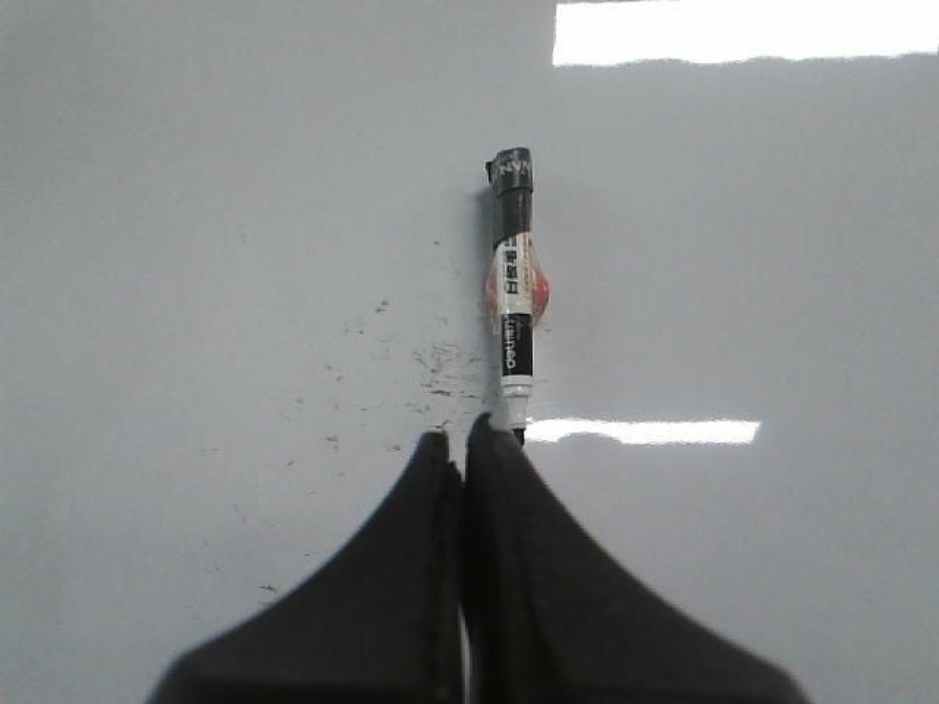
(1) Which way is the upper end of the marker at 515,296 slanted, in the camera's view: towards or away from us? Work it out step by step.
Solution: Ends: upper 512,147; lower 517,443
Axis, lower to upper (right, down, forward): (-0.01, -0.99, 0.16)
Result: away
